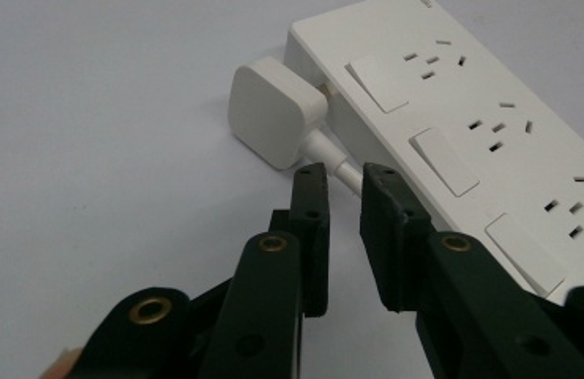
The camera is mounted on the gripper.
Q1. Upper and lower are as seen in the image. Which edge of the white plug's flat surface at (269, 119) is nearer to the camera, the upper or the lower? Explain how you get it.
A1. Normal (right, down, forward): x=-0.60, y=0.52, z=-0.61
Result: Upper.

